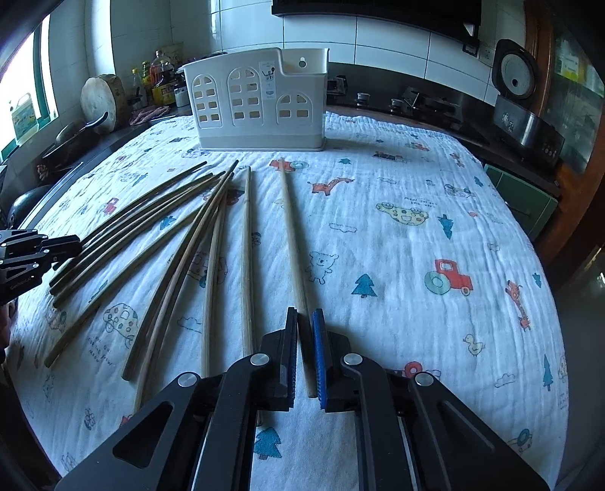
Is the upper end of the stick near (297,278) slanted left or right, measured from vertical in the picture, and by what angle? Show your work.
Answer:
Ends: upper (281,158); lower (314,397)
Result: Left by 8°
